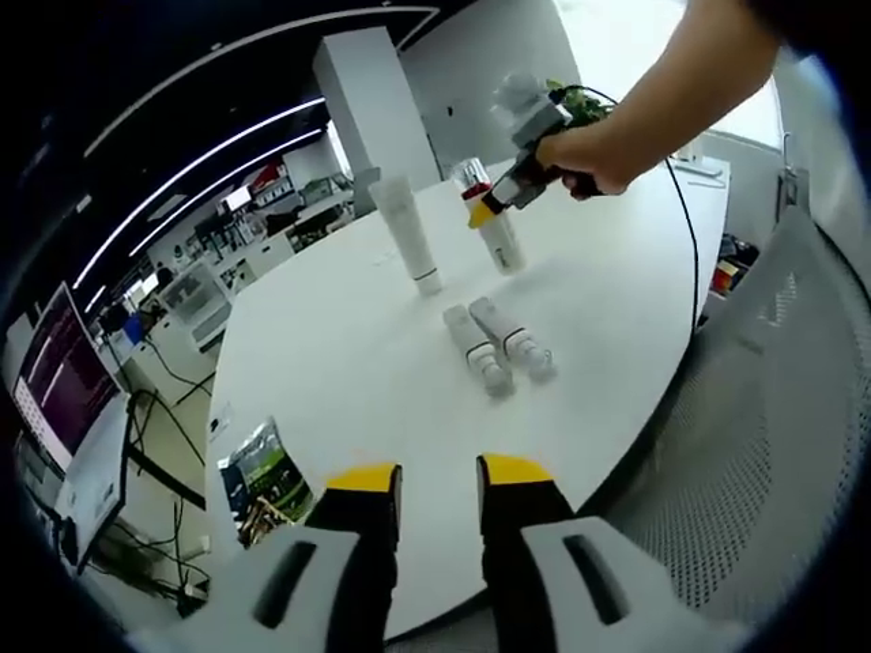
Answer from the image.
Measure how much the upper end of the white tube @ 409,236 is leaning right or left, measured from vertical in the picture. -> left by 21°
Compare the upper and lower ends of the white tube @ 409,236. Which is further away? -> lower
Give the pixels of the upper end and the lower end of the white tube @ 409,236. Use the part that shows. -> 386,178 and 432,293
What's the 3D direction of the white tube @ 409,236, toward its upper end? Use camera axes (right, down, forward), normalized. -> (-0.32, -0.77, -0.55)
